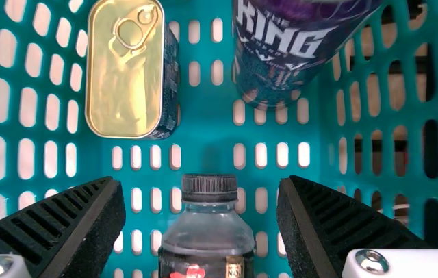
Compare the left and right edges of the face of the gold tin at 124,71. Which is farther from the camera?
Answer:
the left edge
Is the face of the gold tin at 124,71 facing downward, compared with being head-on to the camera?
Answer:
no
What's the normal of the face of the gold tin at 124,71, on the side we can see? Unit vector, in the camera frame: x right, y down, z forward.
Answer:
(-0.10, -0.11, -0.99)
